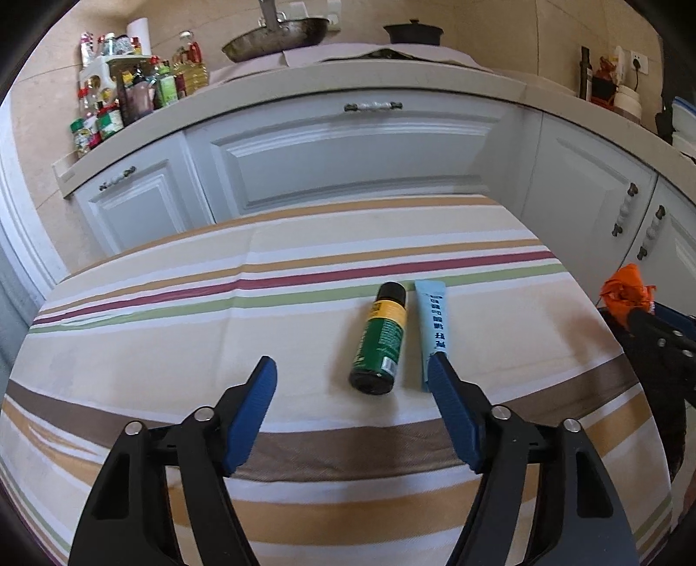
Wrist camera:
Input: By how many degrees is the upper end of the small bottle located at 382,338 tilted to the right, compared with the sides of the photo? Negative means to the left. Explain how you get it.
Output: Ends: upper 394,282; lower 369,394
Result: 13
